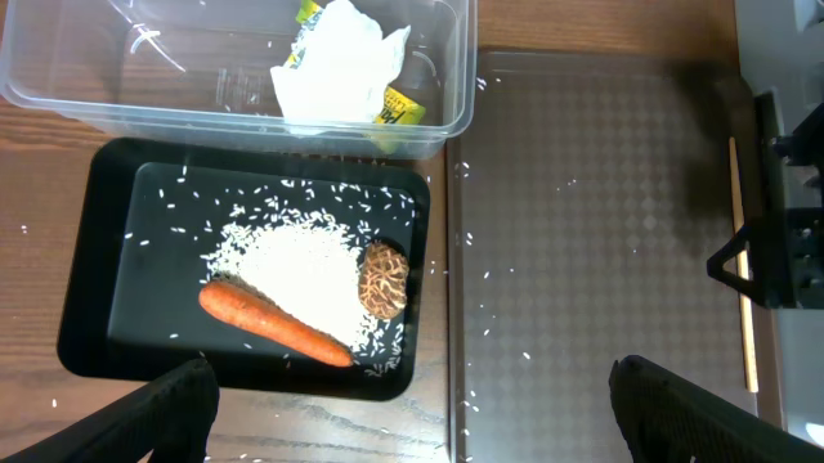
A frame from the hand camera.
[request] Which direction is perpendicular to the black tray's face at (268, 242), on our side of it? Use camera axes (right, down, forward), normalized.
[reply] (0.05, -0.12, -0.99)
